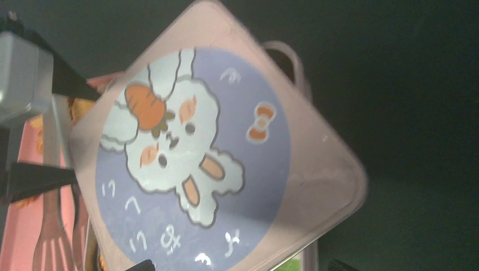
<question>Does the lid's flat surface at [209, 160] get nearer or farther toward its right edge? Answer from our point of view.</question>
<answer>nearer</answer>
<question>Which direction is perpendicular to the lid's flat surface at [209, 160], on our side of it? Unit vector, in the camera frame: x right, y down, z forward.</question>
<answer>(-0.40, -0.14, -0.91)</answer>
